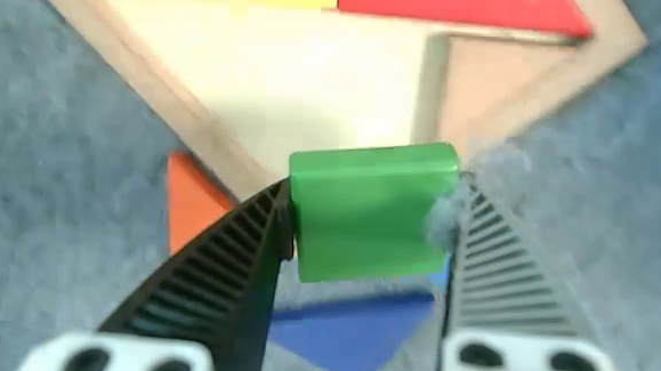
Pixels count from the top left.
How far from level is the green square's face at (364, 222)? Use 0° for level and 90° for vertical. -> 13 degrees
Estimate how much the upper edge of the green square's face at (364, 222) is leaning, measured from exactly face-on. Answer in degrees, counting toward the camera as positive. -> 44
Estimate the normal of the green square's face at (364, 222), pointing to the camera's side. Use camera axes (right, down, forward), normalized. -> [0.00, 0.65, -0.76]
